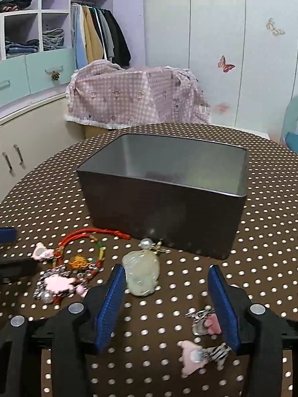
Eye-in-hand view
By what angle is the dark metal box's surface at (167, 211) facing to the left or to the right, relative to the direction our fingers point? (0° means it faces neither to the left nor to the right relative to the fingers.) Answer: 22 degrees to the left
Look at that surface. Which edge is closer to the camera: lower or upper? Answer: the upper edge
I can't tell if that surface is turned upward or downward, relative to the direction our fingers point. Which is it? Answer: downward
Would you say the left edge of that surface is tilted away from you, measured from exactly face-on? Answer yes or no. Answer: yes
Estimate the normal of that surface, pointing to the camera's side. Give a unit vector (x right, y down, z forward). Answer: [-0.39, 0.57, -0.73]
